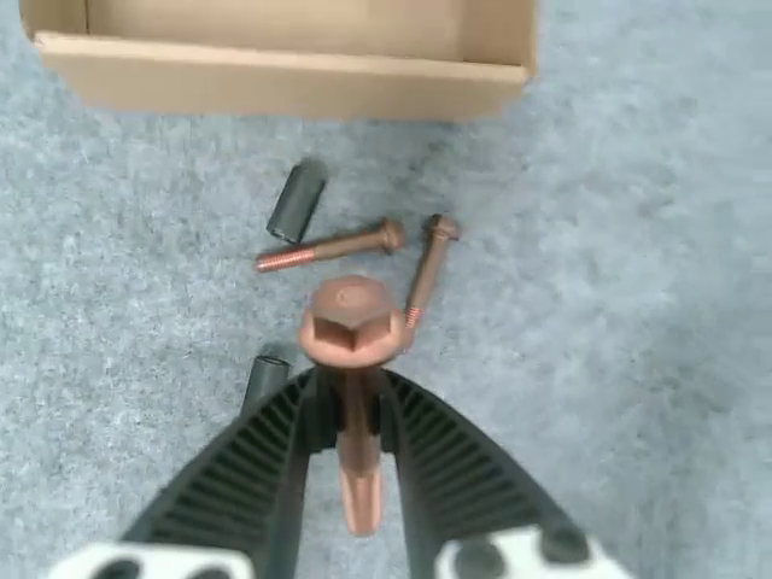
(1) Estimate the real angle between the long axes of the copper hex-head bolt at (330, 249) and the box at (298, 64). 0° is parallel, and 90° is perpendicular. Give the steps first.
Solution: Ends: right (404, 233); left (254, 265)
Axis, left to right (right, down, forward): x=0.96, y=-0.22, z=0.18
Other ends: right (537, 62); left (31, 66)
Other axis, left to right: x=0.95, y=-0.12, z=0.28
Result: 8°.
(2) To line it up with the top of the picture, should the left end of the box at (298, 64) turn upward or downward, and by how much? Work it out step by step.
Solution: Ends: left (31, 66); right (537, 62)
Result: 0°.
